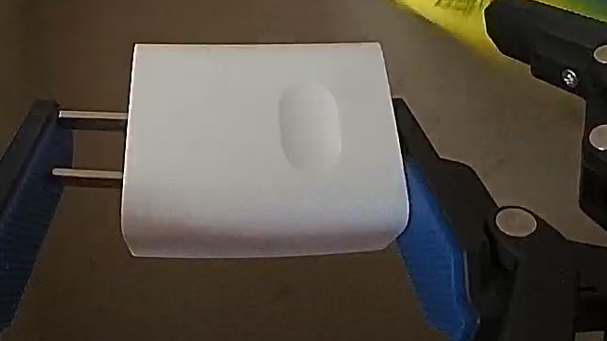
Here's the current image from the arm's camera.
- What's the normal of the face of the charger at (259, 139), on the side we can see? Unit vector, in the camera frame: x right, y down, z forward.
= [0.15, -0.33, -0.93]
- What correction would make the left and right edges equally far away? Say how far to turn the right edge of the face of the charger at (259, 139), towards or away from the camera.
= turn it towards the camera by 5°
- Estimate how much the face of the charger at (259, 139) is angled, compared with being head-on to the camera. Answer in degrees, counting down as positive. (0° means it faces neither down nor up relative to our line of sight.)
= -22
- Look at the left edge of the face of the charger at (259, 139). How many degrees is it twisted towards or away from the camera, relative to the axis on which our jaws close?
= 0°
